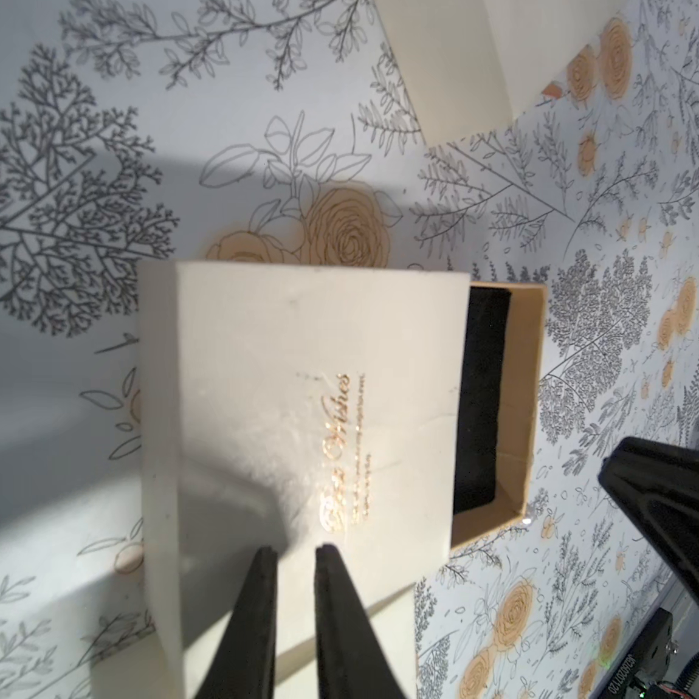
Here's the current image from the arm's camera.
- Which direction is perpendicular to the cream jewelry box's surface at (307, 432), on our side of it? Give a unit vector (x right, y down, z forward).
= (0.65, 0.15, -0.74)
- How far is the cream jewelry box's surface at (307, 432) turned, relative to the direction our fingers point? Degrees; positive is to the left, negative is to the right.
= -34
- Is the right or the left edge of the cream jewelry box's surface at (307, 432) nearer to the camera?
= the left edge
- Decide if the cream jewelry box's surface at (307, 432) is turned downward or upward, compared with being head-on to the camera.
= downward
